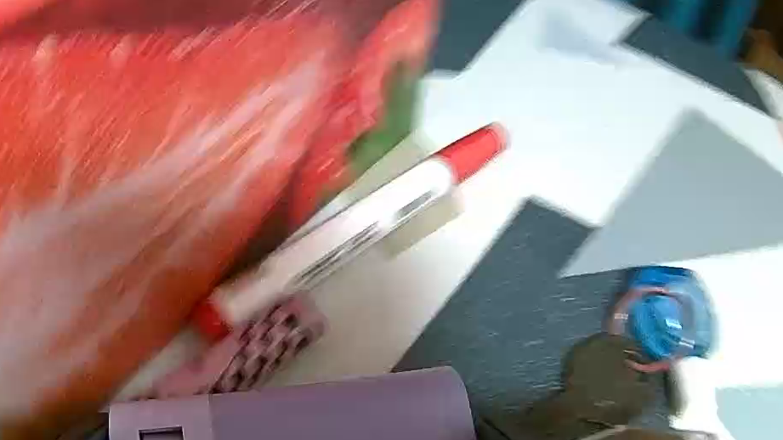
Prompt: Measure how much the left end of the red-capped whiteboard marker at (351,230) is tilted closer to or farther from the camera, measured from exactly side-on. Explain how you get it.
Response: Ends: left (196,329); right (505,132)
Axis, right to left (right, down, forward): x=-0.70, y=0.46, z=-0.55
Result: 32° closer.

